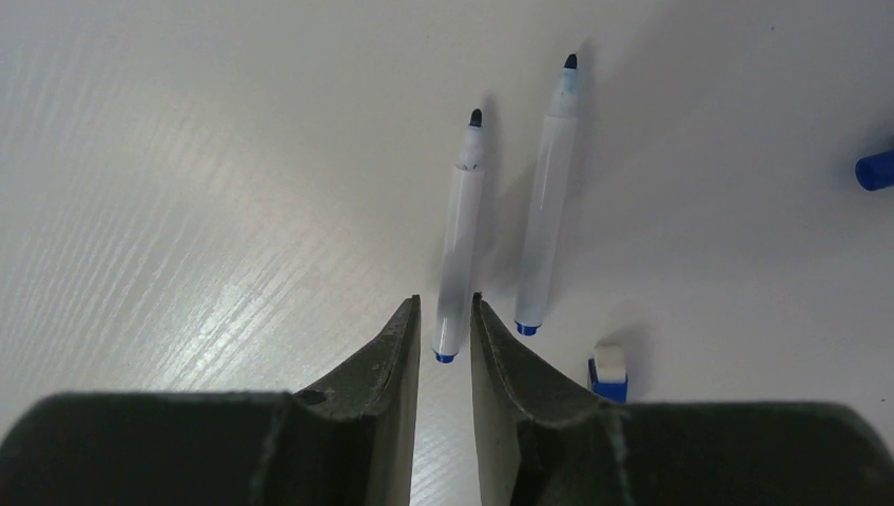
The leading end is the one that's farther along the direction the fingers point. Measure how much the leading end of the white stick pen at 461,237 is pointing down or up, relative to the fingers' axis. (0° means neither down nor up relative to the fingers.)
up by 66°

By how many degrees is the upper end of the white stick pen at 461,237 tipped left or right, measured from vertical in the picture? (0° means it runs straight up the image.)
right by 6°

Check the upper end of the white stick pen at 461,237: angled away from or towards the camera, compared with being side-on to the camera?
towards

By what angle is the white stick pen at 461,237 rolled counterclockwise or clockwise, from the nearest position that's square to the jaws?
clockwise by 5°

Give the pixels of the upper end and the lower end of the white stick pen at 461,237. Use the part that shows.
475,109 and 447,363

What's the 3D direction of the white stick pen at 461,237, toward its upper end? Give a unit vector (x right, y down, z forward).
(0.09, -0.89, -0.45)

